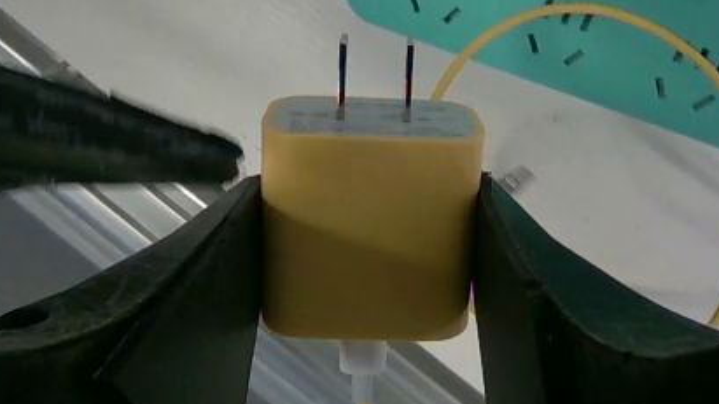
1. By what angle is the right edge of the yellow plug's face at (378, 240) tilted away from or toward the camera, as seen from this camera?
0°
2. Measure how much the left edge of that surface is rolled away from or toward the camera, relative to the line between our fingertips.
2° toward
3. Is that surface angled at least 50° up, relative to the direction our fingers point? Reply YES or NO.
NO
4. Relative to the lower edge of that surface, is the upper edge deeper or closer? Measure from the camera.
closer
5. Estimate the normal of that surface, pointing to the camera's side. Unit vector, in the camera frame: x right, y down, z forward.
x=-0.02, y=0.34, z=-0.94
